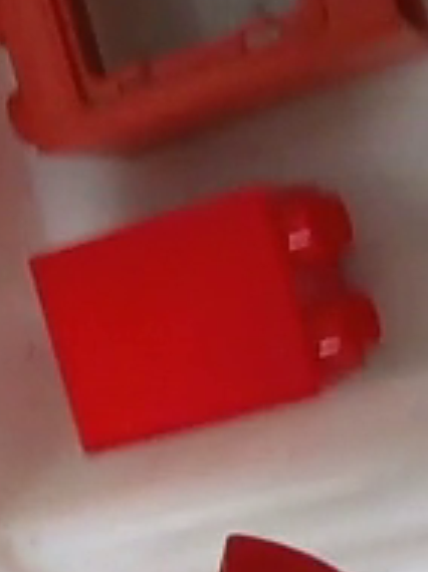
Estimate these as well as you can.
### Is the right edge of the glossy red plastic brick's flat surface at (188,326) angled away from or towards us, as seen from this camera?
Towards us.

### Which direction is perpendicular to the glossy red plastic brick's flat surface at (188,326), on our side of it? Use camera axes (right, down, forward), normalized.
x=-0.30, y=0.06, z=-0.95

